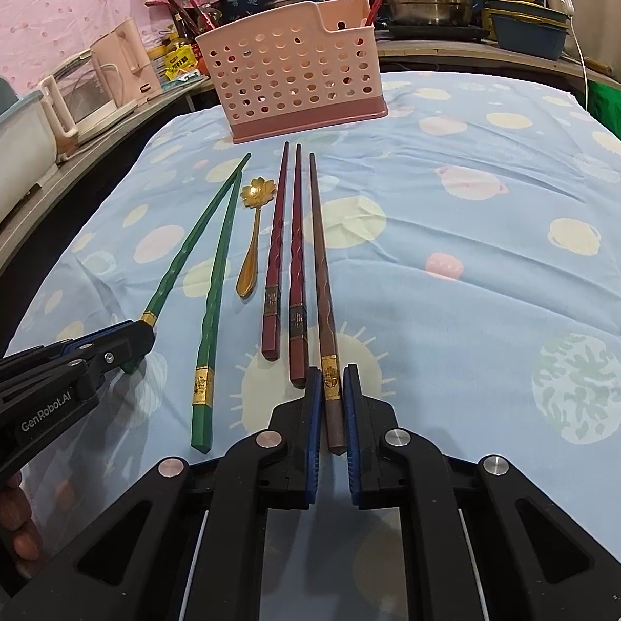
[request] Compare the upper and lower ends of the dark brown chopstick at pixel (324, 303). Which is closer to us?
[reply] Lower
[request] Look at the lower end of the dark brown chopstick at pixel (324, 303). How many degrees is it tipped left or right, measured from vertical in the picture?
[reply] Right by 5°
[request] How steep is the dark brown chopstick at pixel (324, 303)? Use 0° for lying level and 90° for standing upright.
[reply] 1°
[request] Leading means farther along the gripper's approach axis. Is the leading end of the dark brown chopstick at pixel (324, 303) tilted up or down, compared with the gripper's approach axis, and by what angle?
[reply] Up by 35°
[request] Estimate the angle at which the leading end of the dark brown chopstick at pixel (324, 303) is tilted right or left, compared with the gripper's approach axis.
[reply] Left by 6°
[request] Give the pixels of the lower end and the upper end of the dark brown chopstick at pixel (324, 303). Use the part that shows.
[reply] (338, 453) and (311, 152)
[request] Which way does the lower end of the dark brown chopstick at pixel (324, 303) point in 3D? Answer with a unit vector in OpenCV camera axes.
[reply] x=0.04, y=0.78, z=-0.62
